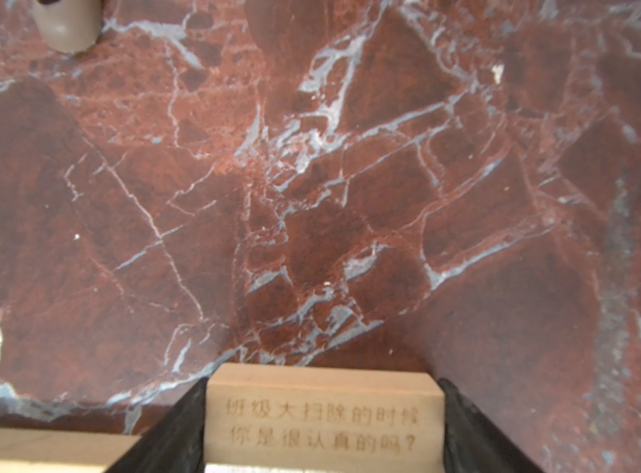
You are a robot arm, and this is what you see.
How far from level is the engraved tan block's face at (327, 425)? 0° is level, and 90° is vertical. 1°
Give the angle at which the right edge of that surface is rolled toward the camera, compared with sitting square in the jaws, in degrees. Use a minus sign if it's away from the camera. 1
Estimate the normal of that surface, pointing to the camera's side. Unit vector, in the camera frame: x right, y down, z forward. x=-0.01, y=-0.05, z=-1.00
